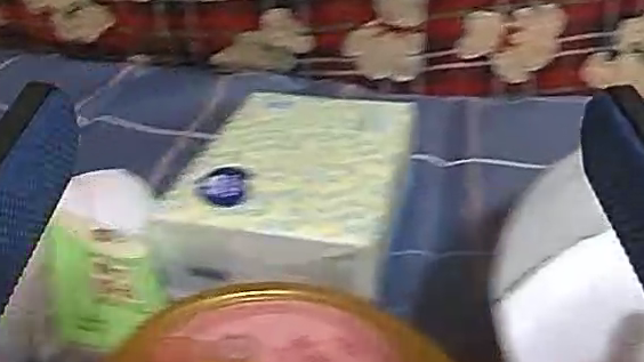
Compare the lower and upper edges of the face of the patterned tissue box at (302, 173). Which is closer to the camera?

Lower

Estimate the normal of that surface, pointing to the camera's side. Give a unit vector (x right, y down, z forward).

(-0.01, -0.84, -0.55)

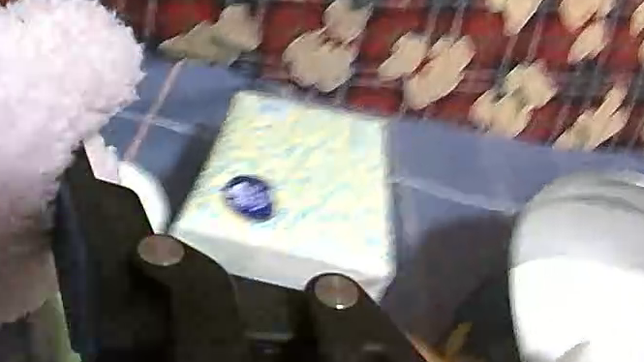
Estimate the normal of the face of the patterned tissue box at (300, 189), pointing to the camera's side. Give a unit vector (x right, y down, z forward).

(0.28, -0.79, -0.55)

